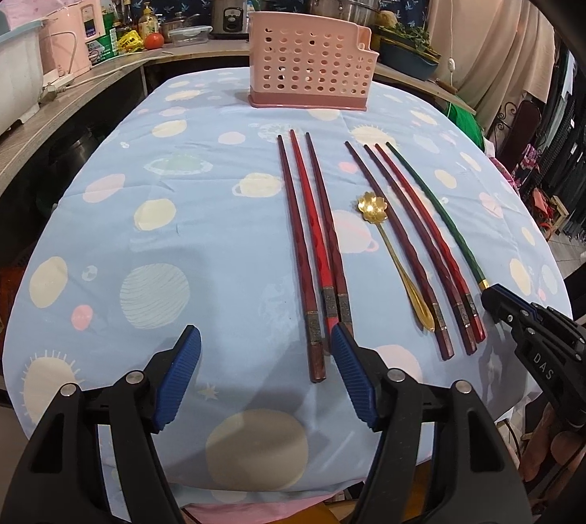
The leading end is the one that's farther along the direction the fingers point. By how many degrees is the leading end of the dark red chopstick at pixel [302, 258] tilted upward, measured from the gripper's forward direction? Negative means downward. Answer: 41
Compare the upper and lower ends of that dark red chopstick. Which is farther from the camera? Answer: the upper end
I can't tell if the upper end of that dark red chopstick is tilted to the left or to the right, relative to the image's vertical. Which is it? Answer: to the left
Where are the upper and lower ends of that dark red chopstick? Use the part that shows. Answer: [278, 135] and [319, 382]
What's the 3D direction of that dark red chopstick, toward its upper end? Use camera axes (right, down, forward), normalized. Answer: (-0.11, -0.83, 0.54)
